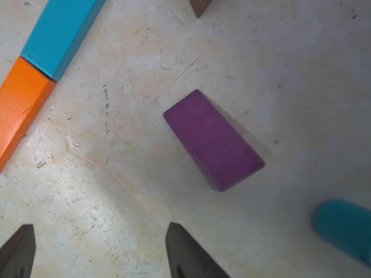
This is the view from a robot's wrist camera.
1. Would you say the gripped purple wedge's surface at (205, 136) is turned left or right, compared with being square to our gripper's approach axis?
Left
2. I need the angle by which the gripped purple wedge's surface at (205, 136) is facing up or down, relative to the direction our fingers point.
Up by 41°
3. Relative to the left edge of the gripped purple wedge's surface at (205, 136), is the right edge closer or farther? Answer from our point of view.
Farther
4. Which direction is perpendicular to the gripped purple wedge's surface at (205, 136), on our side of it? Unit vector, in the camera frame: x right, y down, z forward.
[0.07, -0.16, -0.98]
